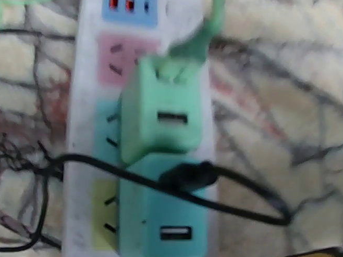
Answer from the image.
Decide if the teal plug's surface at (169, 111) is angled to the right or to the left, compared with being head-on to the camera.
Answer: Right.
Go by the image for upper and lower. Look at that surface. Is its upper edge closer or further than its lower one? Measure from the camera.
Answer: Further.
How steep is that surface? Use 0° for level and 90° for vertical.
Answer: 5 degrees.
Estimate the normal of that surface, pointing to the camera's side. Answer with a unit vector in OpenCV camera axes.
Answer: (0.30, -0.26, -0.92)
